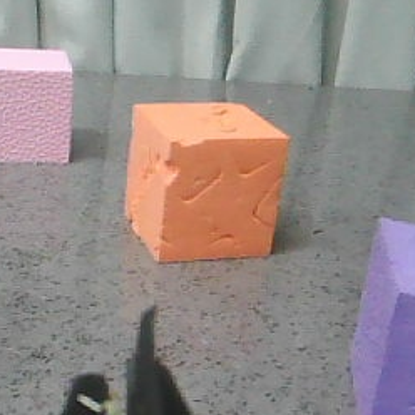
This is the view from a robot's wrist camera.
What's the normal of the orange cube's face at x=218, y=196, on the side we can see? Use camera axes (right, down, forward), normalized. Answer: (0.35, 0.39, -0.85)
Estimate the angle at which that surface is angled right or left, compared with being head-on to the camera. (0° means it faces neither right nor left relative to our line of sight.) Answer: Right by 23°.
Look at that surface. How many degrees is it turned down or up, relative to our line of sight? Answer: Down by 24°.
